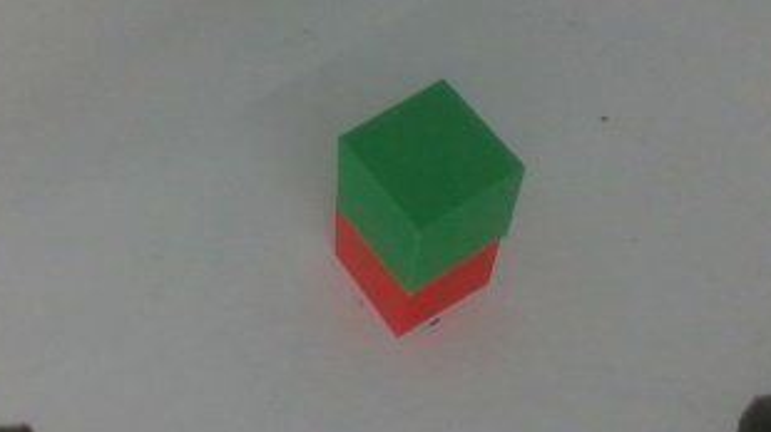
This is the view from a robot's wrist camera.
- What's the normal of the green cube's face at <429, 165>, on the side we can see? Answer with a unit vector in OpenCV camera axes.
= x=0.01, y=-0.46, z=-0.89
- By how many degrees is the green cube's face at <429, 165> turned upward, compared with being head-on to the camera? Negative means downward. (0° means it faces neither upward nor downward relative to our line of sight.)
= 30
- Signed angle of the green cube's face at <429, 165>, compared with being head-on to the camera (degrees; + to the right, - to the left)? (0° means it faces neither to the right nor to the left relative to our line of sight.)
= 3
